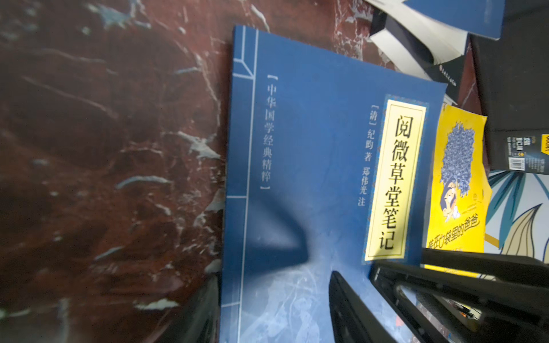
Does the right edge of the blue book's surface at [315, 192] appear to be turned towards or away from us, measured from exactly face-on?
Away

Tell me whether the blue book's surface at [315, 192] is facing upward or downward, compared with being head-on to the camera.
Down

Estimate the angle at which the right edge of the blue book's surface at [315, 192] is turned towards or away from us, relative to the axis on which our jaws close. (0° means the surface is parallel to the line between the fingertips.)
Away by 19 degrees

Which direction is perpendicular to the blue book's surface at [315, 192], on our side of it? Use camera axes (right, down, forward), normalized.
[0.33, 0.12, -0.94]

